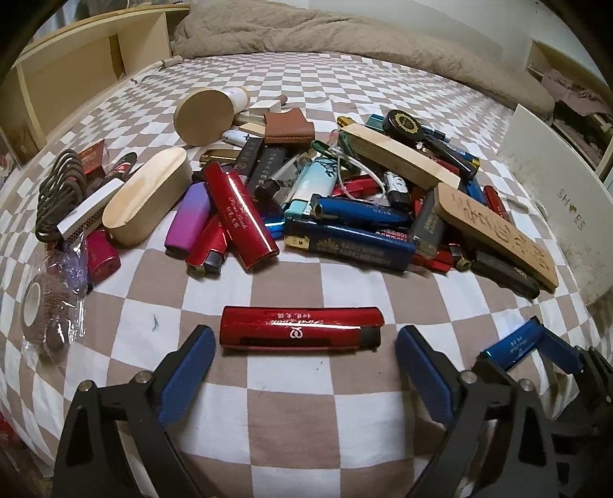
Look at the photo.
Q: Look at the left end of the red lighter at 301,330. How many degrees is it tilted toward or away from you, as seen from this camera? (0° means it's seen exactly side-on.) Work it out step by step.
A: Ends: left 219,326; right 383,329
Axis, right to left (right, down, forward): x=-1.00, y=-0.04, z=-0.09
Result: toward me by 5 deg
